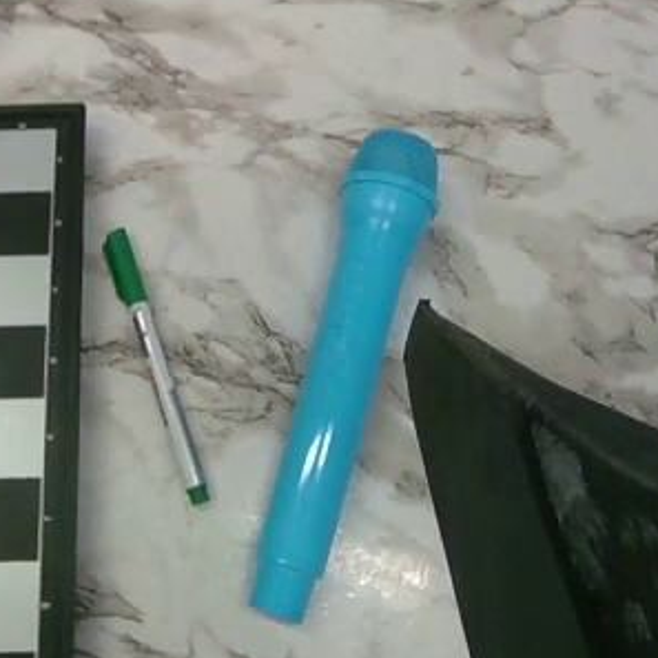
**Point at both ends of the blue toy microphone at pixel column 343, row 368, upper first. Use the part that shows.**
column 401, row 131 and column 279, row 619

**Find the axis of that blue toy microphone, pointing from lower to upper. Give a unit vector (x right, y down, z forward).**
x=0.25, y=-0.94, z=0.24

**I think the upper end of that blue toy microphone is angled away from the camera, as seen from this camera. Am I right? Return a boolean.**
true

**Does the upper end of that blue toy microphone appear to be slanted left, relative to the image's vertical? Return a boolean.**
false

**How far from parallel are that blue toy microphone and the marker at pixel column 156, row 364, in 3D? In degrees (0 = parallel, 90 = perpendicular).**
36 degrees

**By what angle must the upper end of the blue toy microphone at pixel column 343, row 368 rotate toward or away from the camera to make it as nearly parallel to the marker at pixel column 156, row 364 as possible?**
turn it 3 degrees toward the camera

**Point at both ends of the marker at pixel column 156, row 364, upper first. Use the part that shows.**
column 112, row 231 and column 203, row 503

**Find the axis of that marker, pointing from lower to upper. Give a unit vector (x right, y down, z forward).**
x=-0.37, y=-0.91, z=0.19

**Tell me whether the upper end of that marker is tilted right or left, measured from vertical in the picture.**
left

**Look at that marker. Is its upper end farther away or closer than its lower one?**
farther away

